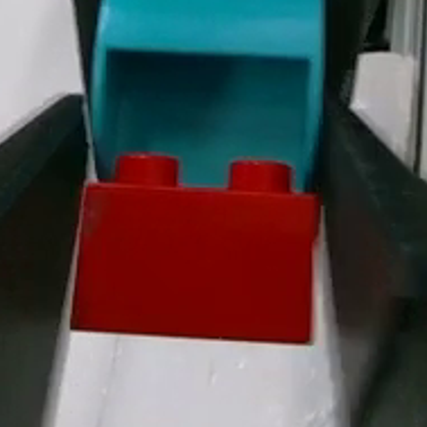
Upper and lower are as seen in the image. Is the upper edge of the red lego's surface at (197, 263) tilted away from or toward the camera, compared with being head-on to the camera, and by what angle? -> toward by 13°
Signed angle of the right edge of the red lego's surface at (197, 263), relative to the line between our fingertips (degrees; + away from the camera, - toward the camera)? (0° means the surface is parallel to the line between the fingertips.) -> 2
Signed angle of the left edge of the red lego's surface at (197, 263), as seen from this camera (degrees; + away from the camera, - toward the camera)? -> 0
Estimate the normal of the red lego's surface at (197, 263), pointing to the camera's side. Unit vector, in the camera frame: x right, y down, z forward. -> x=0.01, y=0.18, z=-0.98
